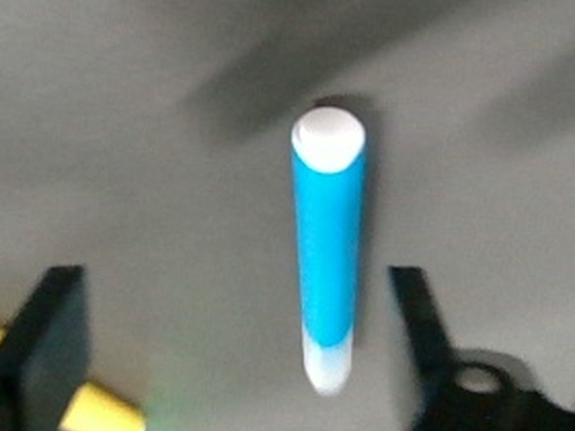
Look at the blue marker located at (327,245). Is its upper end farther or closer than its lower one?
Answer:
closer
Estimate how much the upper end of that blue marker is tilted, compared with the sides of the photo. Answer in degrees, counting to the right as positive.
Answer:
-1
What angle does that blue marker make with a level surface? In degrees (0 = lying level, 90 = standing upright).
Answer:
1 degree
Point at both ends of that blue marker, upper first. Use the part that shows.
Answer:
(325,107) and (329,395)
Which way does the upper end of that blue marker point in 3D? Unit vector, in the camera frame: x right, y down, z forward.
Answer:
(-0.04, -0.51, -0.86)
